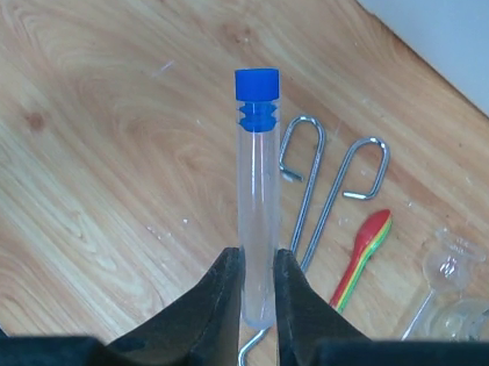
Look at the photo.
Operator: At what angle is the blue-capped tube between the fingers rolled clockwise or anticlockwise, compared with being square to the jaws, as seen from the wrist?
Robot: 1° clockwise
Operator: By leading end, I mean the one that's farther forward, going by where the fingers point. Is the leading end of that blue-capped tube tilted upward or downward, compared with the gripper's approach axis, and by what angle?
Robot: 58° upward
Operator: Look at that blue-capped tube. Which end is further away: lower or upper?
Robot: the lower end
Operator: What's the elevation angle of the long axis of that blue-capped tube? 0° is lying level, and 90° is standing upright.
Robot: 32°
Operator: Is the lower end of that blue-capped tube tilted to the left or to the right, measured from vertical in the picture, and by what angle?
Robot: 0°
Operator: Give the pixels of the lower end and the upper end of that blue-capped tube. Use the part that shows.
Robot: (258, 329) and (258, 69)
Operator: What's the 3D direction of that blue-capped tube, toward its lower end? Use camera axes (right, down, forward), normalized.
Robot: (0.01, 0.96, 0.26)
